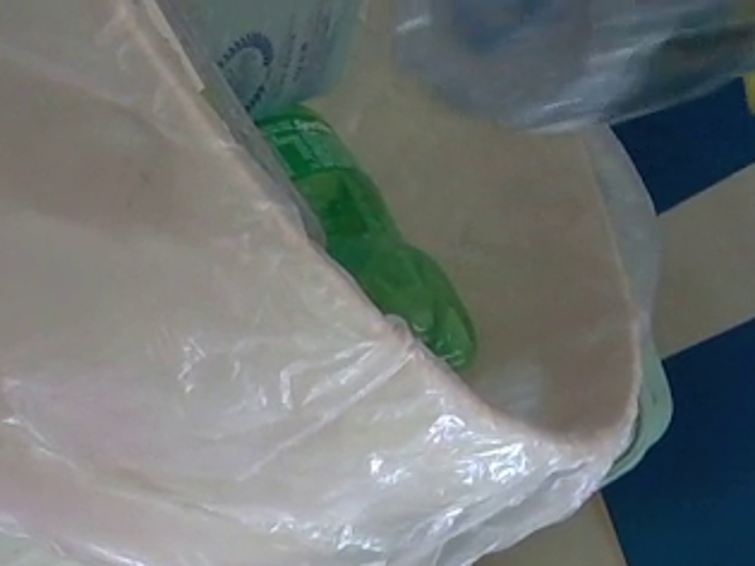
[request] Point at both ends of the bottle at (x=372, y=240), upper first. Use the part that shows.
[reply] (x=274, y=110) and (x=466, y=367)
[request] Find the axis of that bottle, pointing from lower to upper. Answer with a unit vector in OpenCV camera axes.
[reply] [-0.56, -0.74, 0.37]
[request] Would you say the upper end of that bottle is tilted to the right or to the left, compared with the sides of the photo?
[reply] Left
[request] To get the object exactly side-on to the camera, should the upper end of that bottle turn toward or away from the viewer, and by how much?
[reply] Turn it 25 degrees toward the viewer
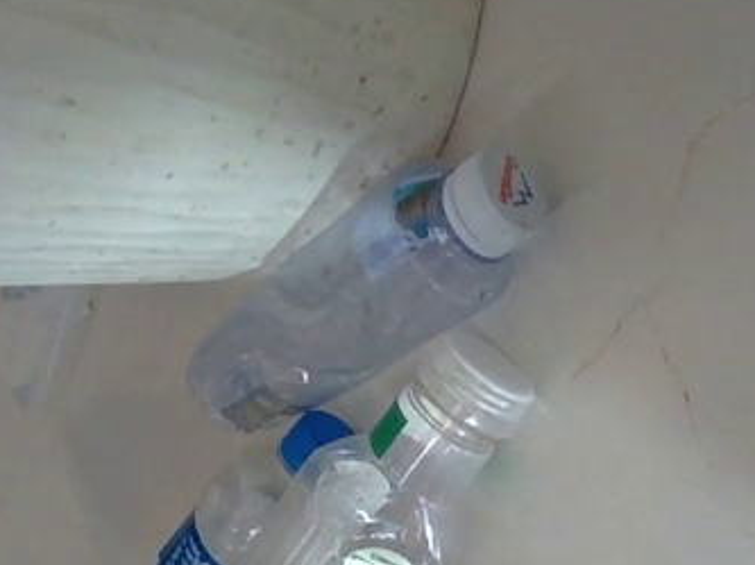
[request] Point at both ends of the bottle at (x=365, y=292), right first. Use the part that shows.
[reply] (x=528, y=173) and (x=206, y=409)
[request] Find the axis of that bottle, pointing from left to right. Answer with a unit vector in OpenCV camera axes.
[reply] [0.64, -0.46, -0.62]
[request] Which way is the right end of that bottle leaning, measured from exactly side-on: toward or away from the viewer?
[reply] Toward
